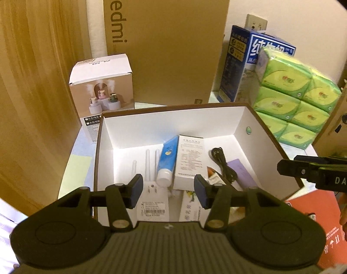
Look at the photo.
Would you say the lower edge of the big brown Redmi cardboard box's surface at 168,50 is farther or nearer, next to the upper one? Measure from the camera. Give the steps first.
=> Normal (right, down, forward): [-0.07, 0.72, -0.69]
Result: Farther.
